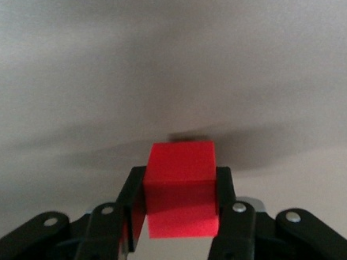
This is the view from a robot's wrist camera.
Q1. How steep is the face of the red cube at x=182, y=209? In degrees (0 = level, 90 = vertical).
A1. 2°.

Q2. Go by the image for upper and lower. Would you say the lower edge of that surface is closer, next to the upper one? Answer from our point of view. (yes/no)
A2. No.

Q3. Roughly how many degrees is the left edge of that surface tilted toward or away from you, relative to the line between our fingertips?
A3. 2° away from me.

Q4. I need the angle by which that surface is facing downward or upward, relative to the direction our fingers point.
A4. 10° downward.

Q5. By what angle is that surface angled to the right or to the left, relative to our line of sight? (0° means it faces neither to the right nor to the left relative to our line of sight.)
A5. 5° to the left.

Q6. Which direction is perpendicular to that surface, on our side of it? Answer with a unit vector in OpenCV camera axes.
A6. x=-0.10, y=0.46, z=-0.88

